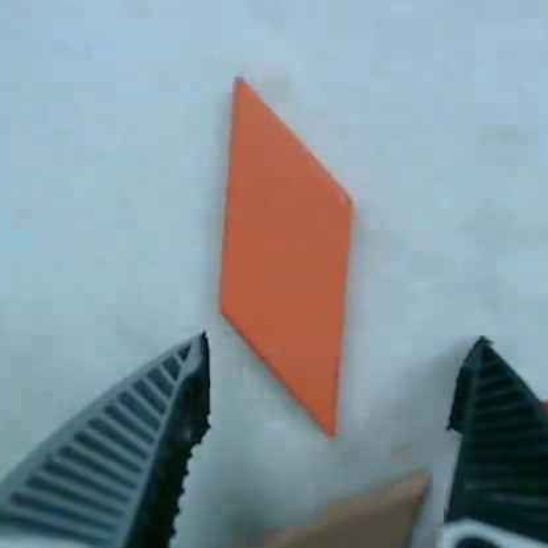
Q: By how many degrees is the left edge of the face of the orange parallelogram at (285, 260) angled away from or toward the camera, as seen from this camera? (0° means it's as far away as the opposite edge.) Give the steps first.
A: Normal (right, down, forward): x=-0.15, y=0.04, z=-0.99
Result: 7° away
